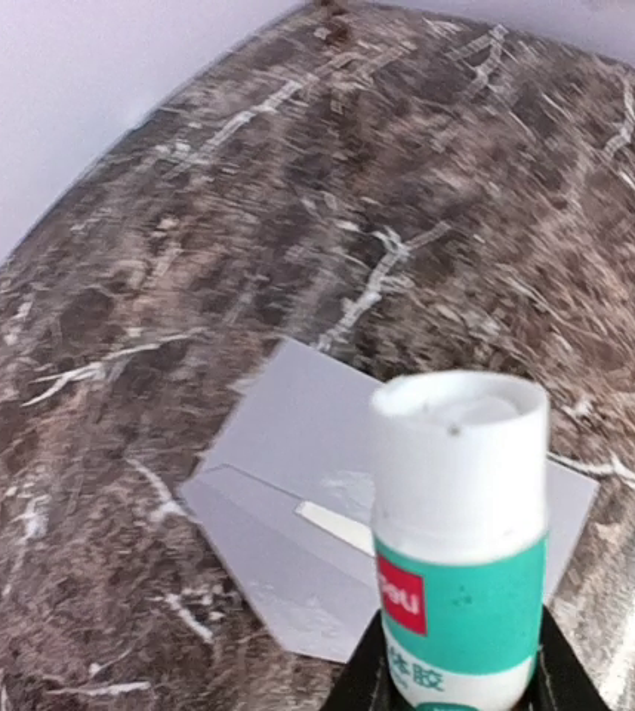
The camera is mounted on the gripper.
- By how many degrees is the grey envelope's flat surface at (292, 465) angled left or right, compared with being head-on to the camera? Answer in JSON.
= {"direction": "left", "degrees": 16}
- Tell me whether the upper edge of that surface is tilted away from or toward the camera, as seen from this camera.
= Away
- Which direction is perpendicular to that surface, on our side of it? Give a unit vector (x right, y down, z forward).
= (-0.21, -0.47, -0.86)
